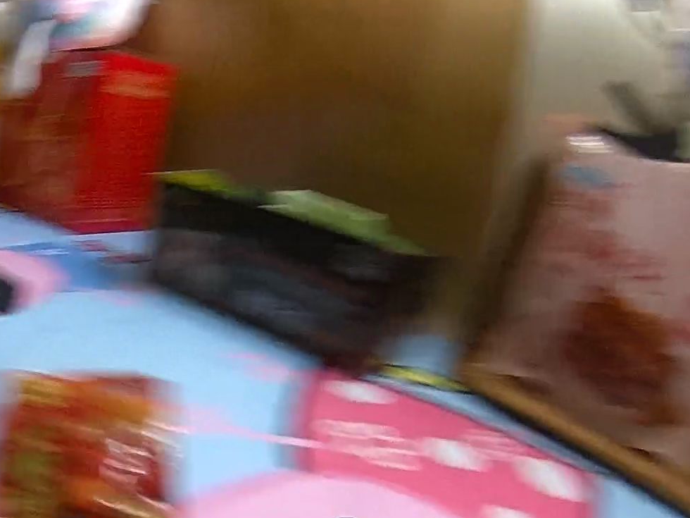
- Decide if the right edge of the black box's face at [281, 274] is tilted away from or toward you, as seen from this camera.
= Toward me.
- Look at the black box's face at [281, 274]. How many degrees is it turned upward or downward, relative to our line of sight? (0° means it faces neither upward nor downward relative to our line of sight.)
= Downward by 2 degrees.
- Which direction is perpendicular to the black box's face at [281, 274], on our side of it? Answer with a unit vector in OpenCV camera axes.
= [-0.35, 0.00, -0.94]
